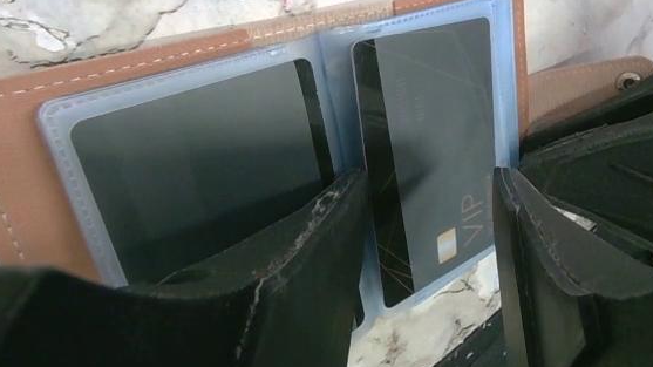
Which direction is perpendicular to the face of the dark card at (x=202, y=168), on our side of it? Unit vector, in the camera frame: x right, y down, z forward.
x=0.48, y=0.26, z=-0.84
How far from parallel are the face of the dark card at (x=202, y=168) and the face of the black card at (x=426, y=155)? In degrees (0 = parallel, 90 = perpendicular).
1°
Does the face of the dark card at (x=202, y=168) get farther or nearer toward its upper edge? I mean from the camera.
nearer
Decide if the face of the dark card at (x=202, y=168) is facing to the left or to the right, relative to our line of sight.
right
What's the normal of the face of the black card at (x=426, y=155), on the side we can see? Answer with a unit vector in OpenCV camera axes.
x=0.49, y=0.27, z=-0.83
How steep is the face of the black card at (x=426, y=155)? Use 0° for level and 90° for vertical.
1°
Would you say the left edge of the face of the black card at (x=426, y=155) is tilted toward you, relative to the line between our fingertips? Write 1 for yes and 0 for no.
1
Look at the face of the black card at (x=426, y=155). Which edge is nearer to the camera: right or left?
left
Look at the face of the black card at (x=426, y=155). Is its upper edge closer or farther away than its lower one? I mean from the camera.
closer
